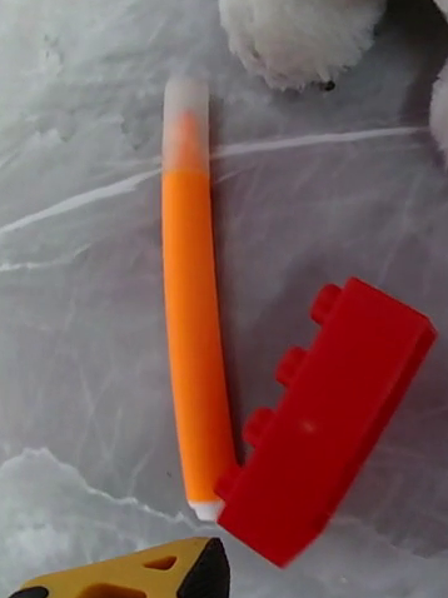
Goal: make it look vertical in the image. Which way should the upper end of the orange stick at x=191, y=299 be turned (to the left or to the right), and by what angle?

Turn it 4 deg to the right.

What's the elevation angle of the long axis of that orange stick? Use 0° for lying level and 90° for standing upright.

1 deg.

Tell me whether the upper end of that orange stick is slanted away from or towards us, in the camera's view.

Away from us.

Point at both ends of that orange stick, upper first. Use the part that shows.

x=188, y=76 and x=217, y=520

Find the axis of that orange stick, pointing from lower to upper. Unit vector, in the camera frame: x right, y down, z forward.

[-0.08, -0.97, 0.24]

